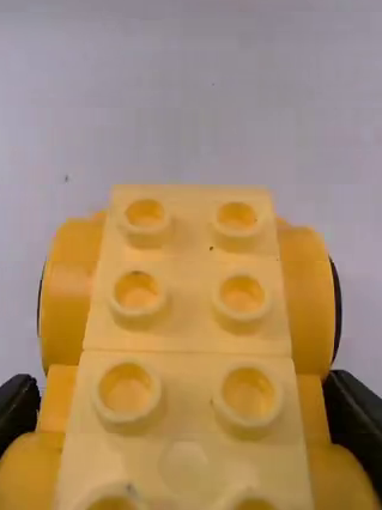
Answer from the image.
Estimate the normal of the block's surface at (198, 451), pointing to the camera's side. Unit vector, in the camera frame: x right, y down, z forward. x=0.06, y=-0.68, z=-0.73
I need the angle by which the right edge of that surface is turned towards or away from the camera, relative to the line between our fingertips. 4° away from the camera
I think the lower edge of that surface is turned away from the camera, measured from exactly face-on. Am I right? no
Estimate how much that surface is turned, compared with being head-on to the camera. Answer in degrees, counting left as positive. -4
